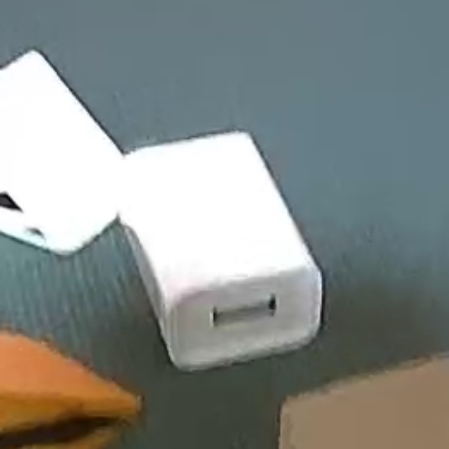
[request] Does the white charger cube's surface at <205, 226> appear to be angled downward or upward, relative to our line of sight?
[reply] up
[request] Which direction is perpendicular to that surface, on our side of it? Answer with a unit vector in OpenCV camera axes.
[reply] x=-0.02, y=-0.76, z=-0.65
